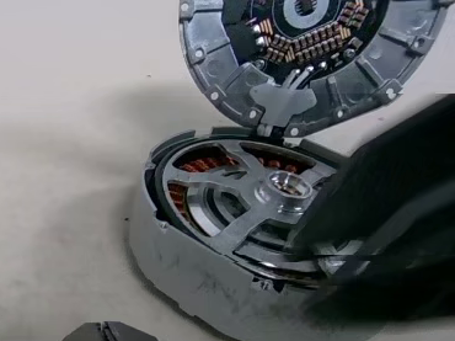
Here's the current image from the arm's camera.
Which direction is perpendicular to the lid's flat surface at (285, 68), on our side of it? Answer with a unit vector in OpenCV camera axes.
(-0.10, 0.15, -0.98)
